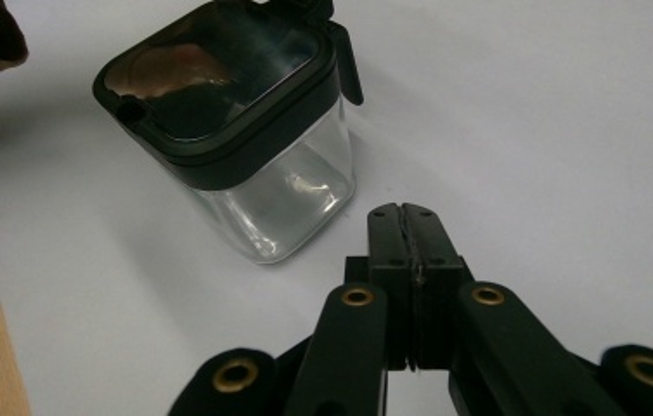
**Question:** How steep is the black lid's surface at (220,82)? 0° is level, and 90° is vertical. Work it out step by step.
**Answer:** Normal (right, down, forward): x=-0.13, y=-0.50, z=-0.86
Up: x=-0.16, y=-0.53, z=-0.83
Result: 3 deg

